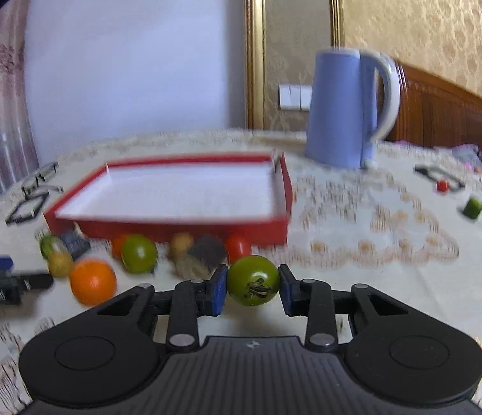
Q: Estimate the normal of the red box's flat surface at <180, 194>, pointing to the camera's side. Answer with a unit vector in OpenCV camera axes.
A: x=-0.04, y=-0.85, z=-0.53
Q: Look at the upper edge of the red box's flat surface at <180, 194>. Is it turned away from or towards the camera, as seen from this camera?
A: away
